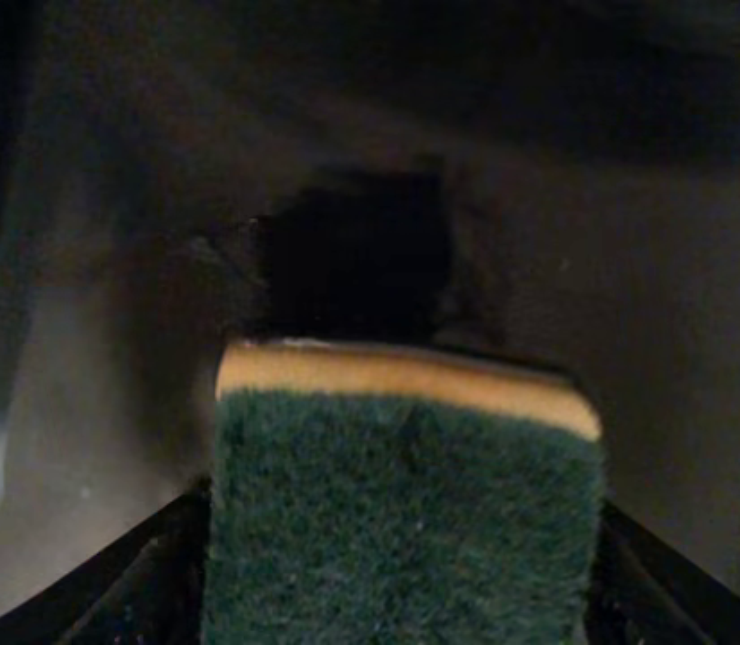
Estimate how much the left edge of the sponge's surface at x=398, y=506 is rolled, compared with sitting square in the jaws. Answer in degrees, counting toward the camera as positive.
1
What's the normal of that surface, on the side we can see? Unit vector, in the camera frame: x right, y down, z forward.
(-0.02, 0.01, -1.00)
